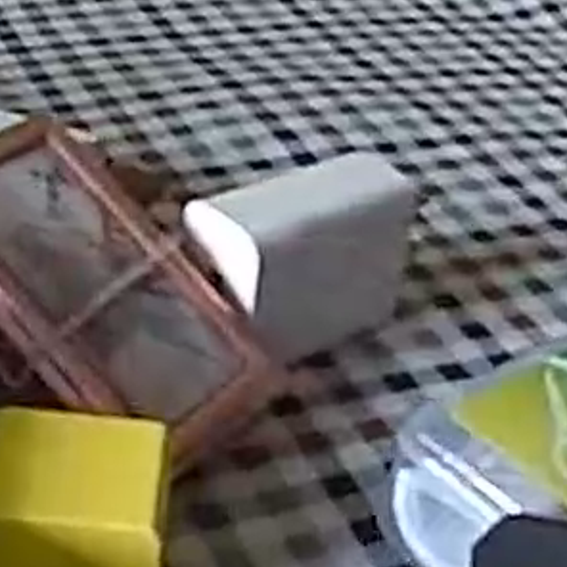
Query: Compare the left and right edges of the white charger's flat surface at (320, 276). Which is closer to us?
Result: the left edge
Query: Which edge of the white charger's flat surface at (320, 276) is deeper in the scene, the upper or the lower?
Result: the lower edge
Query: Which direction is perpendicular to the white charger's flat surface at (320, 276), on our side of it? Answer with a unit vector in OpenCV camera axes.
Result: x=0.69, y=0.40, z=-0.60
